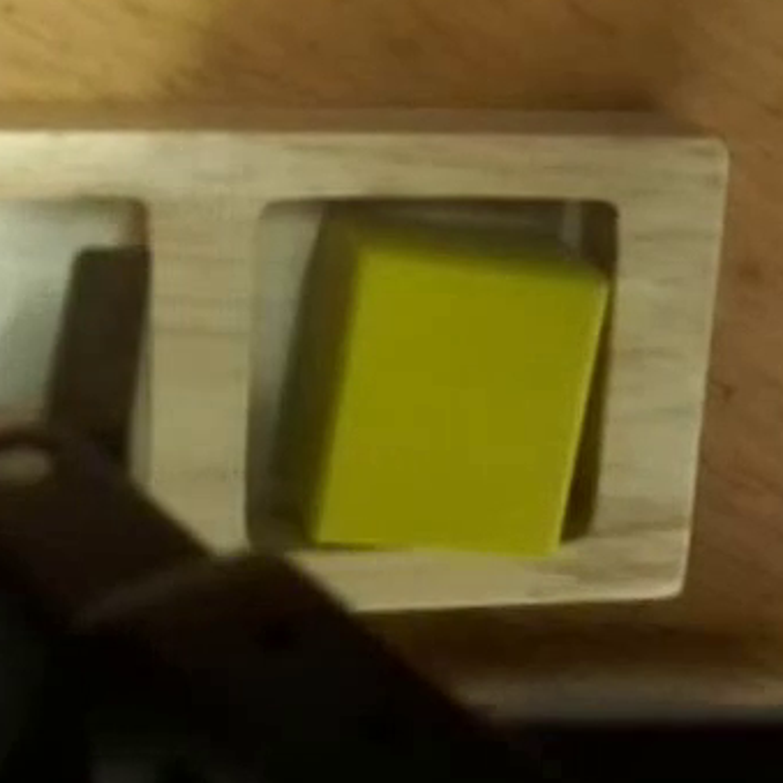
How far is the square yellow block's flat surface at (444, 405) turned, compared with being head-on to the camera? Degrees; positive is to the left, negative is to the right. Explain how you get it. Normal (right, down, forward): x=0.17, y=0.33, z=-0.93
Result: -12
